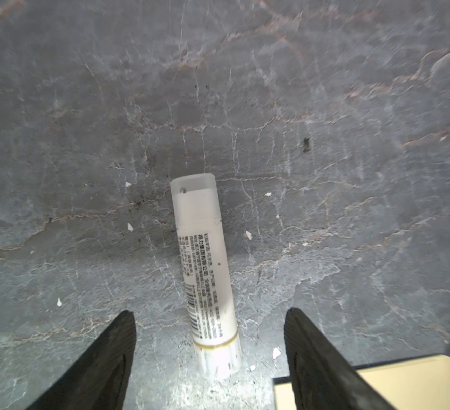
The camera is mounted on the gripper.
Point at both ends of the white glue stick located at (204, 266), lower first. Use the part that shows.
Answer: (222, 379) and (190, 175)
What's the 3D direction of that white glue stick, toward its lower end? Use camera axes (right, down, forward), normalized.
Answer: x=0.17, y=0.99, z=0.03
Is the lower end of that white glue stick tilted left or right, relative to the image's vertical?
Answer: right
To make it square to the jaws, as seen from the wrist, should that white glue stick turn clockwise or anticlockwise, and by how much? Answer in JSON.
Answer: {"turn": "clockwise", "degrees": 11}
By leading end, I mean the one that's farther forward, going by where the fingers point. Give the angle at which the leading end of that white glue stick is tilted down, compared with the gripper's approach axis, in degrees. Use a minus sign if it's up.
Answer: -62
